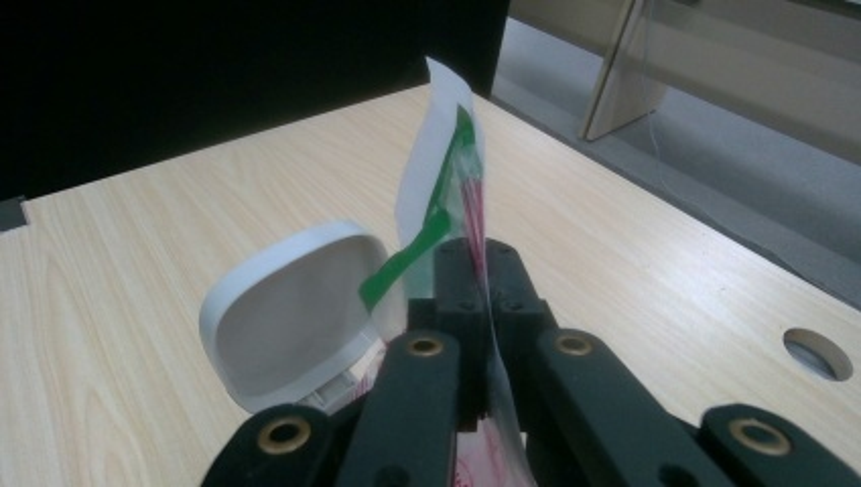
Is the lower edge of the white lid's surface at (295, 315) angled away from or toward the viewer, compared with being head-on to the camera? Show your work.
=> Normal (right, down, forward): [0.71, 0.54, -0.46]
Result: Away
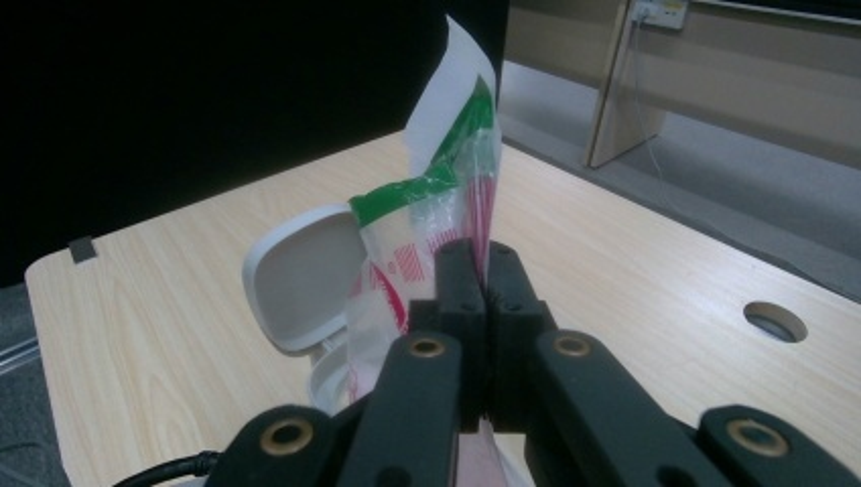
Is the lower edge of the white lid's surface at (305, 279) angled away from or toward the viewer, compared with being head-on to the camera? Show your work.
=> Normal (right, down, forward): [0.72, 0.45, -0.53]
Result: Away
